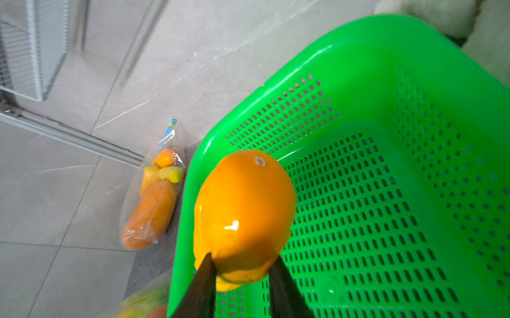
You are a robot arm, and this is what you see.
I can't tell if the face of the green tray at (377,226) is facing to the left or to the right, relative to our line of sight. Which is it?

Left

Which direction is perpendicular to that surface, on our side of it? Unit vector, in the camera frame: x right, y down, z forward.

(-0.63, -0.37, -0.68)

